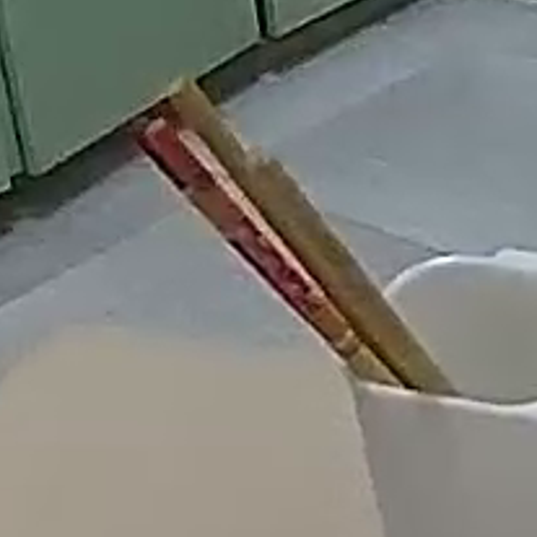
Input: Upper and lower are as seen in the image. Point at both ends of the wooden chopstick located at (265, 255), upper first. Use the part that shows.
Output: (142, 119) and (391, 388)
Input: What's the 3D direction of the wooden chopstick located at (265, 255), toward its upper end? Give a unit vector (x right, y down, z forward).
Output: [-0.59, -0.63, -0.51]
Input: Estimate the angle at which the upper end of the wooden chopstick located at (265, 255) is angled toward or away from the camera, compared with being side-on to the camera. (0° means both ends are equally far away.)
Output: Toward the camera by 31 deg
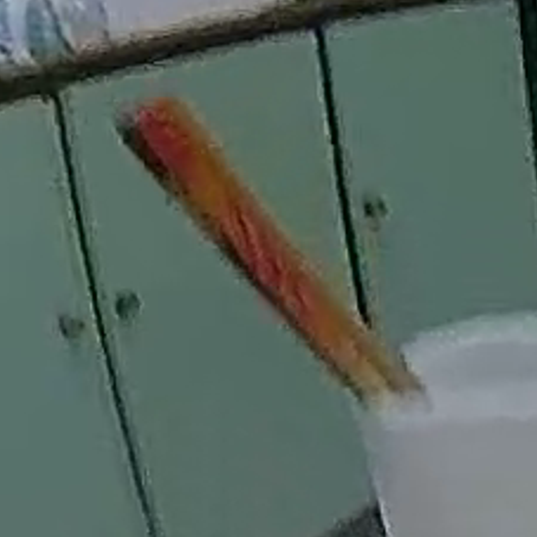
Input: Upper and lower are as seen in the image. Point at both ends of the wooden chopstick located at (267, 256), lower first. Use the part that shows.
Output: (403, 409) and (133, 103)
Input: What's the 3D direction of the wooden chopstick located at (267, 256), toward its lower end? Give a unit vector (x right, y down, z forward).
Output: [0.66, 0.72, 0.21]
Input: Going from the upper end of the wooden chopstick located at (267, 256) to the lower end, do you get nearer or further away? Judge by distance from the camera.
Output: Further away
